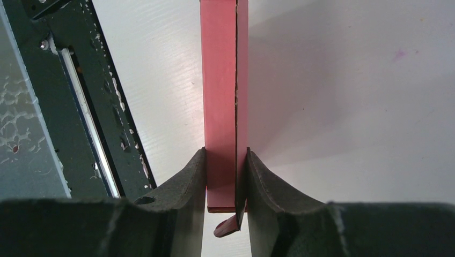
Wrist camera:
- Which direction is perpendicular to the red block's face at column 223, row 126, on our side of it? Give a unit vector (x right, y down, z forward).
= [-0.26, 0.10, -0.96]
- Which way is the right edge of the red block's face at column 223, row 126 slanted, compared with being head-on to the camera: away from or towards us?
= Towards us
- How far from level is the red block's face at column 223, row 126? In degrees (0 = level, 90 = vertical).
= 1 degree
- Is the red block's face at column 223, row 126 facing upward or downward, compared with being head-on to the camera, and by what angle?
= Downward by 6 degrees
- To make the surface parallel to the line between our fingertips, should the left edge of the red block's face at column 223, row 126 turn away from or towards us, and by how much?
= Turn it towards us by 15 degrees
